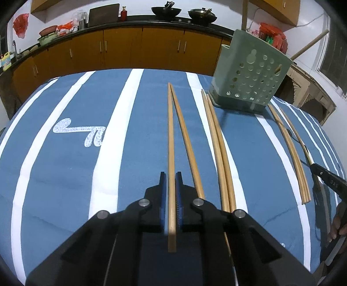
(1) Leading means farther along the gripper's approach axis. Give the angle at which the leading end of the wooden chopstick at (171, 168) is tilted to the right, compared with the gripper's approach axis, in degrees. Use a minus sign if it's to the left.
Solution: -1
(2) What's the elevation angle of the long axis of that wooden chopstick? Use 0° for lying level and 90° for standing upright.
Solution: 1°
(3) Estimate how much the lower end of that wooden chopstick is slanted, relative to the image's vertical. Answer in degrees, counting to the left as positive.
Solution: -1
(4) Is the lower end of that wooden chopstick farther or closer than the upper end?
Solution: Closer
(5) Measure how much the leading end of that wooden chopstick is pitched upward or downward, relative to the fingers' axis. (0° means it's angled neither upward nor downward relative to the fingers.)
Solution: Up by 35°
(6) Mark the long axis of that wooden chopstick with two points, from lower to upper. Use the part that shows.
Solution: (173, 252) and (169, 82)
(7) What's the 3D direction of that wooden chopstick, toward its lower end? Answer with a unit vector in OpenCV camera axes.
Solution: x=0.03, y=0.77, z=-0.64
